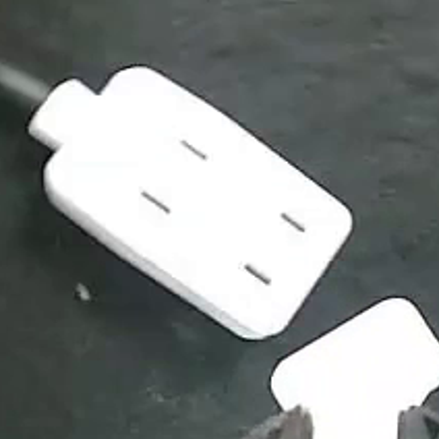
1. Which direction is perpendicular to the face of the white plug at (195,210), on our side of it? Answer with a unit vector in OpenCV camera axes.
x=0.12, y=-0.17, z=-0.98
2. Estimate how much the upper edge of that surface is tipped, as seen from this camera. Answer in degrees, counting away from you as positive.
11
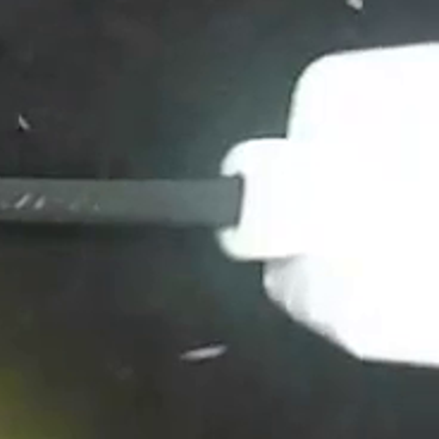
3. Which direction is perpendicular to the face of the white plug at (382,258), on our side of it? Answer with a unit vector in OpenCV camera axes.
x=-0.54, y=-0.05, z=-0.84
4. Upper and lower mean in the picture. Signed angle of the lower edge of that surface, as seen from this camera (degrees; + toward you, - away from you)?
2
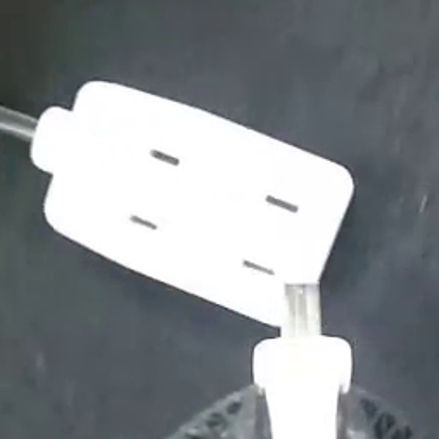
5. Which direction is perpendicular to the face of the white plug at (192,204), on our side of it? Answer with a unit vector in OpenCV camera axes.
x=-0.18, y=0.14, z=-0.97
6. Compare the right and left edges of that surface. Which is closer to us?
Right
